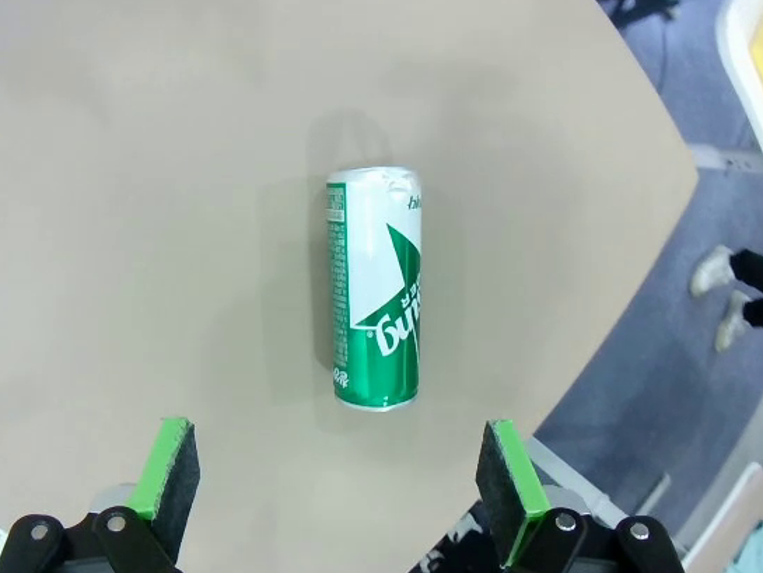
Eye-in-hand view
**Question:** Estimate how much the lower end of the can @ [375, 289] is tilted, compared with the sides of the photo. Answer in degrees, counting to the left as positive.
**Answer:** -3

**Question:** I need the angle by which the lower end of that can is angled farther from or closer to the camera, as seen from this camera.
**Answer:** Farther by 12 degrees

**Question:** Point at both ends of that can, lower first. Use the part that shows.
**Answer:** [382, 410] and [367, 167]

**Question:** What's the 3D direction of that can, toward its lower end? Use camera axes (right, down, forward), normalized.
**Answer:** [0.05, 0.98, 0.20]

